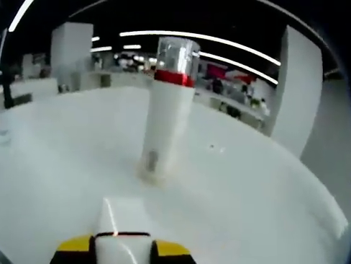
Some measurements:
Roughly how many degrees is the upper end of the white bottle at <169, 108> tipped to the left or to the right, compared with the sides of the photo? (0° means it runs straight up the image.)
right by 9 deg
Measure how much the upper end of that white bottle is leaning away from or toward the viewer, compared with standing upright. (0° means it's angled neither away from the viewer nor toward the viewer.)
away by 3 deg
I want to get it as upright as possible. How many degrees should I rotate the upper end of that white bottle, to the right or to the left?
turn it right by 1 deg
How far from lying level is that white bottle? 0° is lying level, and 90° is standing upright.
87 deg
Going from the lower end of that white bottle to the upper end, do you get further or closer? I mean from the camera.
closer
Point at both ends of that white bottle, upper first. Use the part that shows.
<177, 37> and <154, 180>
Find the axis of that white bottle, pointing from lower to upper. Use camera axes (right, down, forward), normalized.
(0.22, -0.93, -0.31)
